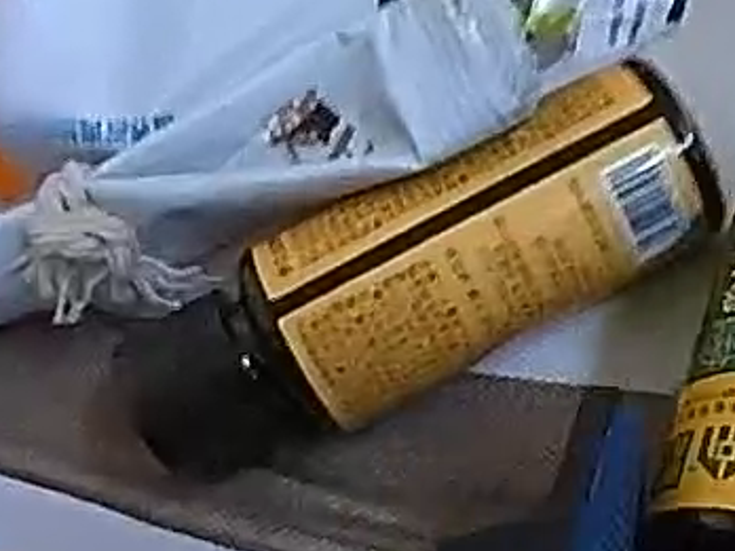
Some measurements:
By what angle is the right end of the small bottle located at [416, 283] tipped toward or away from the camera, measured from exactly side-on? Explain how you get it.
Ends: right [697, 133]; left [138, 432]
Axis, left to right (right, down, forward): (0.88, -0.47, -0.11)
Result: Toward by 5°
